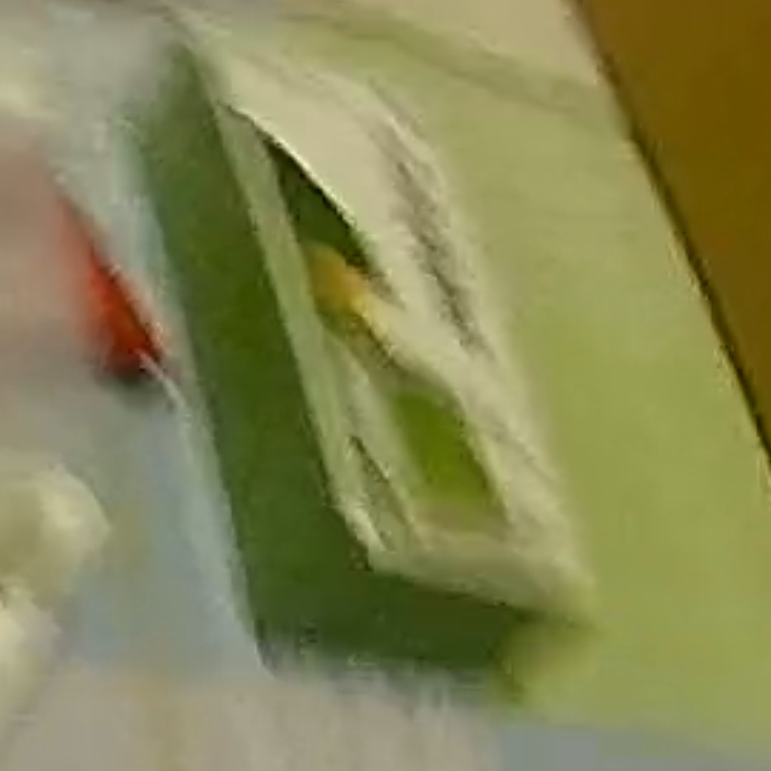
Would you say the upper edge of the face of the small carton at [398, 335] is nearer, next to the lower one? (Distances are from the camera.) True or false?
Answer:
false
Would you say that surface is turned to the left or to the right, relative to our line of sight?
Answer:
to the right
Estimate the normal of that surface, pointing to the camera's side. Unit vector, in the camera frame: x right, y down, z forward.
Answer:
x=0.57, y=-0.57, z=-0.60
